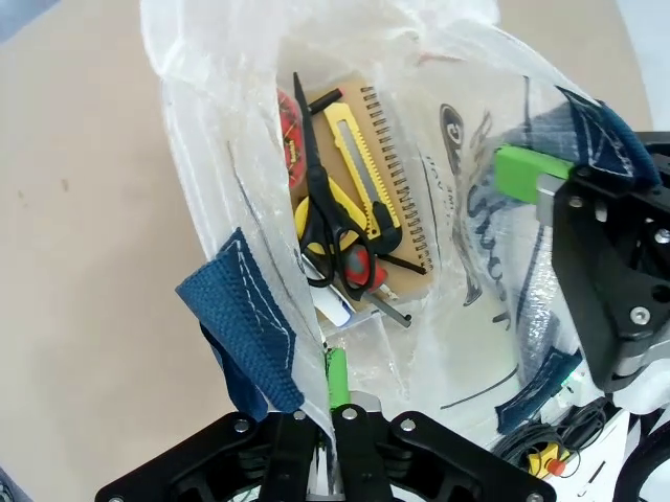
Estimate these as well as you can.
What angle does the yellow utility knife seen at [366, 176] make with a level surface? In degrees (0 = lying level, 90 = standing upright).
4°

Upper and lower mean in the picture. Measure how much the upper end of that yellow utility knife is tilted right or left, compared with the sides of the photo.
21° left

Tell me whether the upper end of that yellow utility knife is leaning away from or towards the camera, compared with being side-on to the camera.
towards

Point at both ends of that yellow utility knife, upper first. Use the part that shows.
[336, 102] and [393, 251]

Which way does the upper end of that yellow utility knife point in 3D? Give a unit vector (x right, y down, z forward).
[-0.37, -0.87, -0.33]

